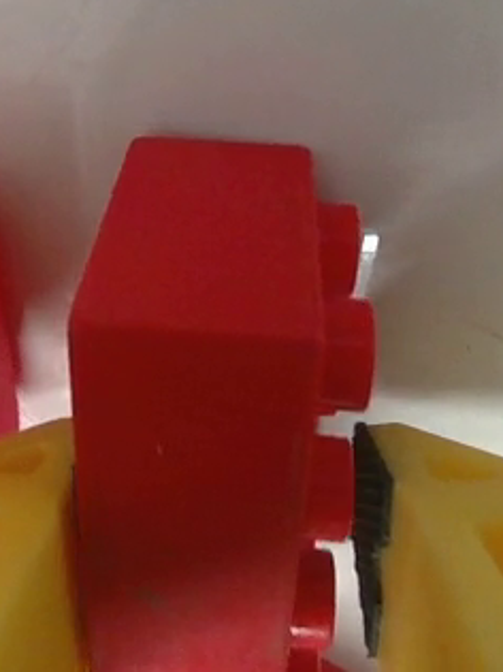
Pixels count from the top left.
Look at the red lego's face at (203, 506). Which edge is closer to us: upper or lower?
the upper edge
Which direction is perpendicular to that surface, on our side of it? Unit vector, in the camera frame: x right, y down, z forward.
(-0.02, 0.61, -0.79)
